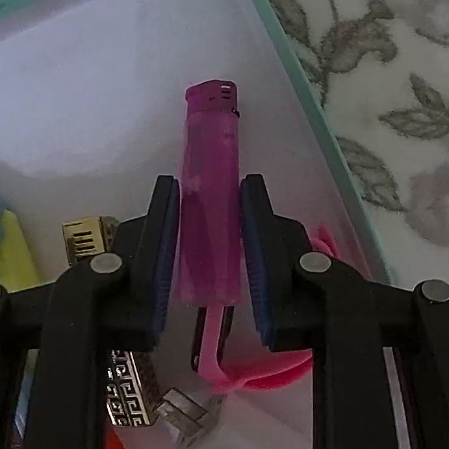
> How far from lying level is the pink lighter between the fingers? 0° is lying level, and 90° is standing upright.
9 degrees
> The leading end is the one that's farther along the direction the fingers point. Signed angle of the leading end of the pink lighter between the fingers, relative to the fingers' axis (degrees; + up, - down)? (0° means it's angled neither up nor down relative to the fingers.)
46
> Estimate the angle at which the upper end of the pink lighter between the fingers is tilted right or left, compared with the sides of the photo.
Right by 1 degree
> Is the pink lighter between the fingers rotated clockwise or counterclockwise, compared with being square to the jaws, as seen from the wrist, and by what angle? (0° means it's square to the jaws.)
Clockwise by 1 degree
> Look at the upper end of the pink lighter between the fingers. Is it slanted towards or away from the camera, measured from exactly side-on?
Away
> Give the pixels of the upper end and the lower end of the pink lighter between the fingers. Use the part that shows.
column 210, row 80 and column 208, row 307
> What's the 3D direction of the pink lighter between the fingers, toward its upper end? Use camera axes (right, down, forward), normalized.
x=0.00, y=-0.99, z=0.16
